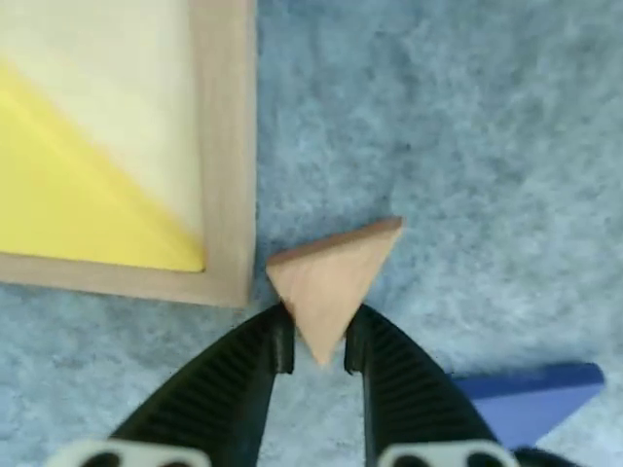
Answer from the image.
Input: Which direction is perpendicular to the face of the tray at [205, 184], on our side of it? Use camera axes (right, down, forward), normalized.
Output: [-0.12, 0.45, -0.88]
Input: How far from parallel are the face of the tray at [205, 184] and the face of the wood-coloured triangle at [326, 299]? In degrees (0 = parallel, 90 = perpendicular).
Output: 2 deg.
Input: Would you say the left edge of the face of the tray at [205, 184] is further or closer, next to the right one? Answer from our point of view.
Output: Further.
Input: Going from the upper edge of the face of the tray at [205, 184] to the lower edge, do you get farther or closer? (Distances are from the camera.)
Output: Farther.
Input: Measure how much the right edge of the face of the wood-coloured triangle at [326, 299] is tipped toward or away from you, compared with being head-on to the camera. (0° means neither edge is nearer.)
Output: 4 deg toward me.
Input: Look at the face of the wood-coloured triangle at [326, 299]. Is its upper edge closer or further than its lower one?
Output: Closer.
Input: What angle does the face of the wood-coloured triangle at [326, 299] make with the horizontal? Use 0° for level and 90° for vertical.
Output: 1 deg.
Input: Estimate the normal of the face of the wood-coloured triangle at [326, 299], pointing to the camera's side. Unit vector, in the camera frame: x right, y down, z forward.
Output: [-0.08, 0.47, -0.88]
